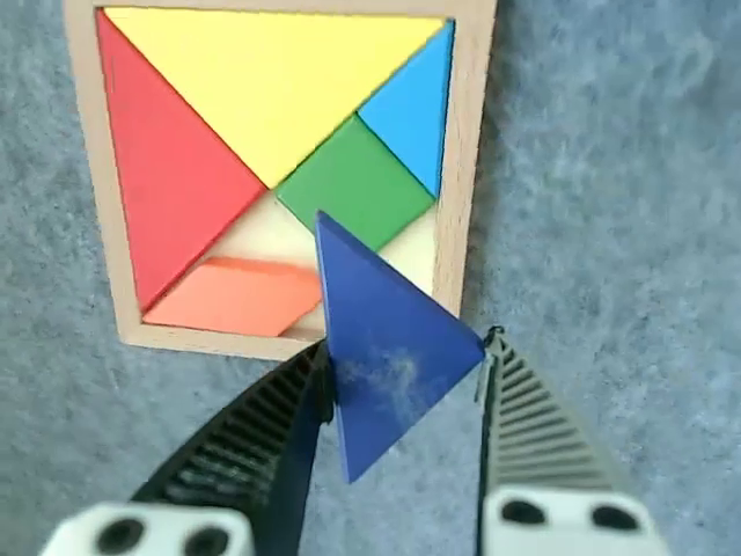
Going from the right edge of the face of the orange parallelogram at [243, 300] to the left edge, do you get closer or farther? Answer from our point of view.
Farther

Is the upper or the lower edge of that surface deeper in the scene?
Lower

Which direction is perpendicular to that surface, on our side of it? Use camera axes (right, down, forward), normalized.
x=-0.18, y=0.36, z=-0.92

